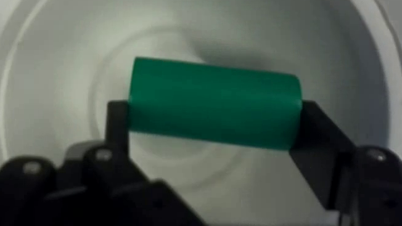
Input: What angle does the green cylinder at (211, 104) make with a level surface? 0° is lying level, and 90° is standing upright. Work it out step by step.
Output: Ends: left (128, 92); right (300, 117)
Axis, right to left (right, down, forward): x=-0.99, y=-0.14, z=-0.05
Up: x=0.13, y=0.08, z=-0.99
Result: 5°
